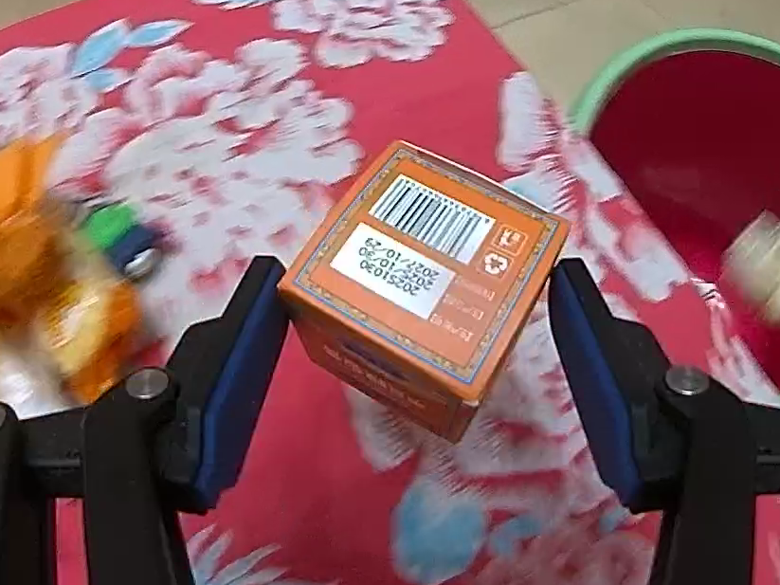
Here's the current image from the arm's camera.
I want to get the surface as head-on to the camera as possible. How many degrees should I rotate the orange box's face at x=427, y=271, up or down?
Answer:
turn it 25 degrees down
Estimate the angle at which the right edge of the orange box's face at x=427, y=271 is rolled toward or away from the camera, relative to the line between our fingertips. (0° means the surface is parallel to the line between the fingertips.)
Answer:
1 degree away
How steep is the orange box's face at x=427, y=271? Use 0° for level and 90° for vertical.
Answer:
4 degrees
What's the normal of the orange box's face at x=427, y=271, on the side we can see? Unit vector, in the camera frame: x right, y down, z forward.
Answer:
[-0.02, -0.39, -0.92]
